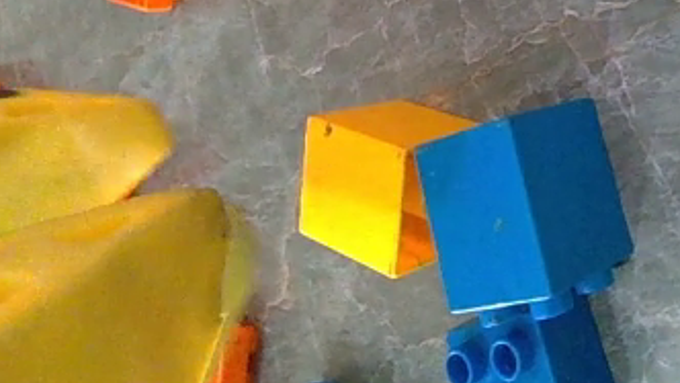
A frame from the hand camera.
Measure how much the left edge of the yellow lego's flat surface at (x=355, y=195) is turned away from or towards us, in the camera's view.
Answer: 53 degrees away from us
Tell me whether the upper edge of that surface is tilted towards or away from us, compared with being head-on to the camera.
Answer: towards us
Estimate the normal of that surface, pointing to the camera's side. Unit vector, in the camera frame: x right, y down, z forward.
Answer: (-0.79, 0.19, -0.58)
